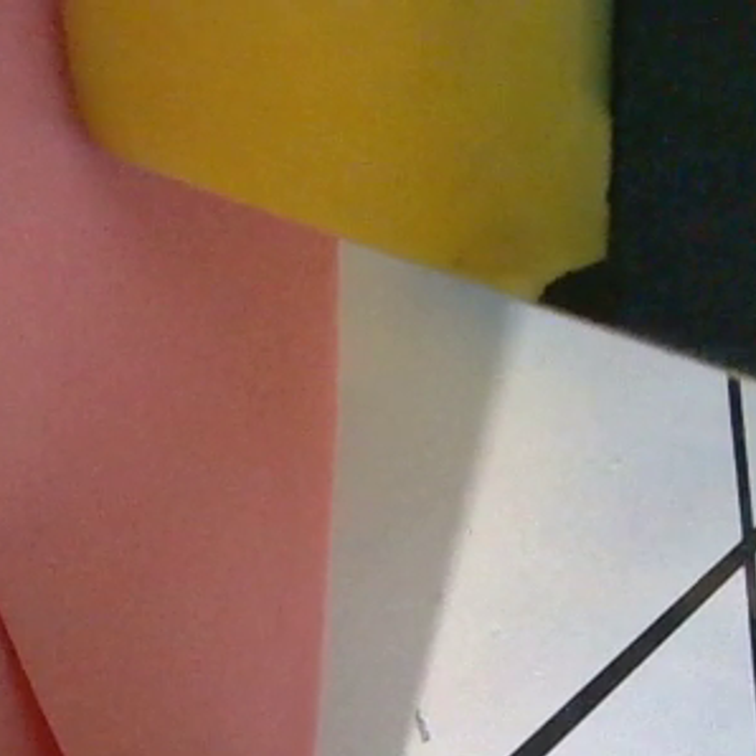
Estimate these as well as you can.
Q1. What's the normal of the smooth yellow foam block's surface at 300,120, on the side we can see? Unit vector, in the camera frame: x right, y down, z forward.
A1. (-0.66, 0.21, -0.72)

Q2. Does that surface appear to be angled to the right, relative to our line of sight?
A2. Nope.

